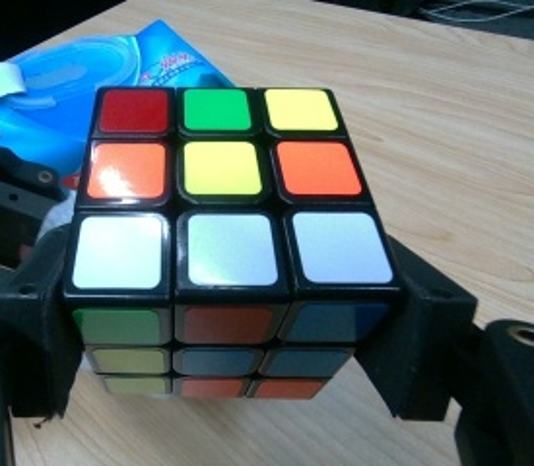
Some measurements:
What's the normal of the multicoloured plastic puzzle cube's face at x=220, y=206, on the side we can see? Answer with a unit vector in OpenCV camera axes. (0.21, -0.51, -0.83)
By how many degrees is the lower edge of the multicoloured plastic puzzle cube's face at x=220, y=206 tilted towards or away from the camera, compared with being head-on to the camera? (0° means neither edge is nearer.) towards the camera by 35 degrees
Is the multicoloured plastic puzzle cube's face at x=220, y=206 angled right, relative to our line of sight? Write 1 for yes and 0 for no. 1
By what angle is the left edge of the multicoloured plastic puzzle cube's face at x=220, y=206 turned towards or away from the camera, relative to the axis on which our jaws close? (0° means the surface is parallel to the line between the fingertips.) towards the camera by 1 degree
